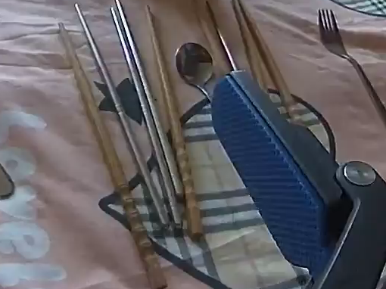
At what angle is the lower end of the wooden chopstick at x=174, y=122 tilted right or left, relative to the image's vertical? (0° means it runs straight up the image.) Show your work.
Ends: lower x=197, y=240; upper x=145, y=4
Result: right by 12 degrees
